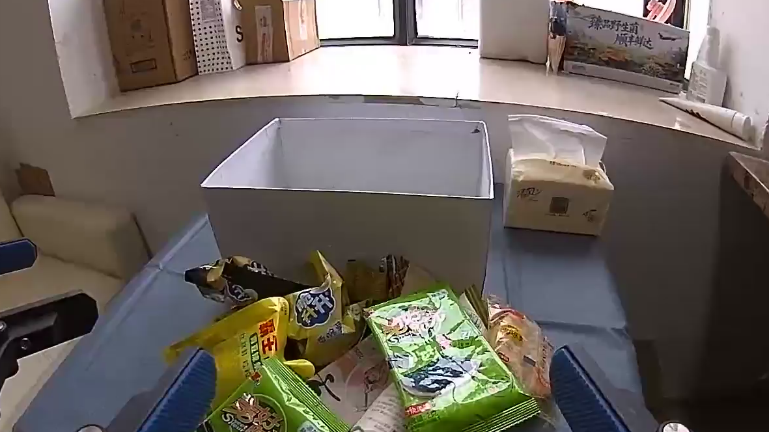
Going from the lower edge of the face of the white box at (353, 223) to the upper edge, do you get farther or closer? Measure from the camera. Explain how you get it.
Normal (right, down, forward): [-0.17, 0.53, -0.83]
Result: closer
